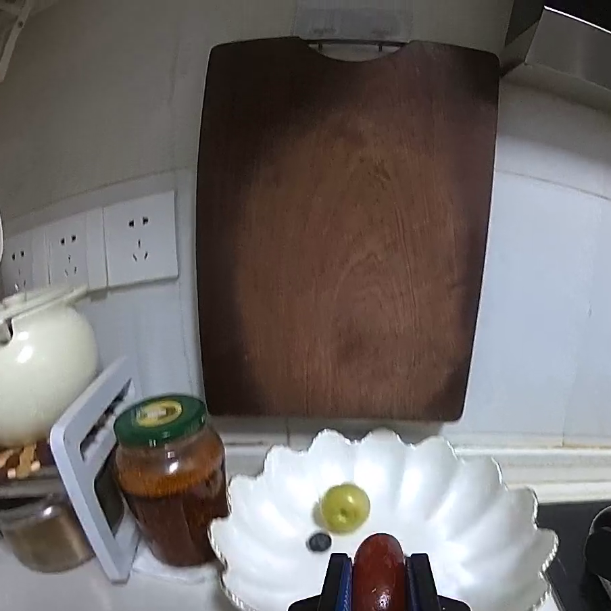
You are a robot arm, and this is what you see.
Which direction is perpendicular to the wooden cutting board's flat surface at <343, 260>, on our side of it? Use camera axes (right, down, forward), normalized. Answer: [-0.10, 0.18, -0.98]
